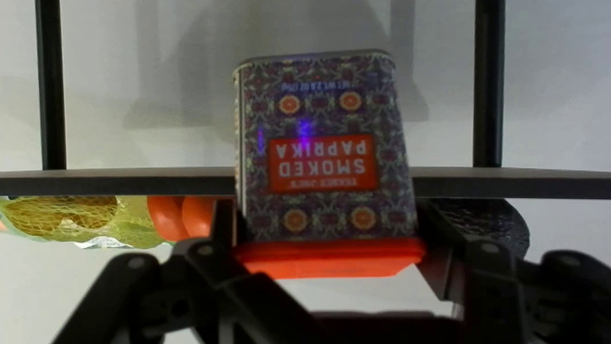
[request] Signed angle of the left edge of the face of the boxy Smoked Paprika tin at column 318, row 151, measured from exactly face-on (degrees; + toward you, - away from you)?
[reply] 2
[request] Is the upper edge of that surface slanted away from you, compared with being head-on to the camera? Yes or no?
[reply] Yes
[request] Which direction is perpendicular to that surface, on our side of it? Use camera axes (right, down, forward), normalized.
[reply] (0.01, -0.37, -0.93)
